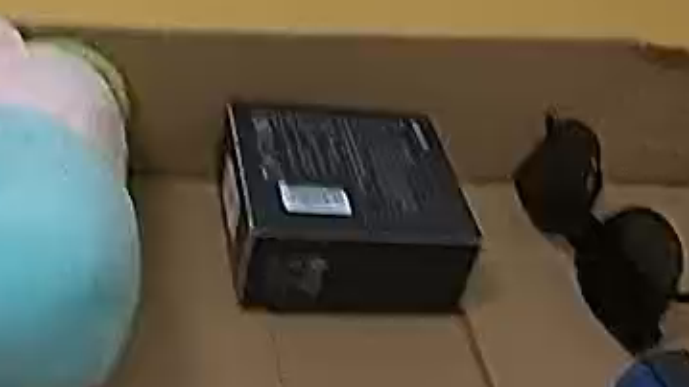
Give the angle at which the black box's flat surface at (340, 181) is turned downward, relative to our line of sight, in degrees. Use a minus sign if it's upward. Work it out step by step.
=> Normal (right, down, forward): x=0.18, y=-0.79, z=-0.58
Result: -54
